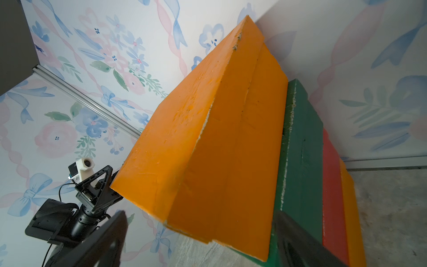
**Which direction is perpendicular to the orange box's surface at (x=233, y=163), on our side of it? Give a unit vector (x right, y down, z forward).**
[0.65, -0.18, -0.73]

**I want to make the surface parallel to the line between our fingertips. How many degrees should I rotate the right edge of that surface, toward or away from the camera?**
Turn it toward the camera by 38°

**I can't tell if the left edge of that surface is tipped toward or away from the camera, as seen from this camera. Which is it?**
Toward

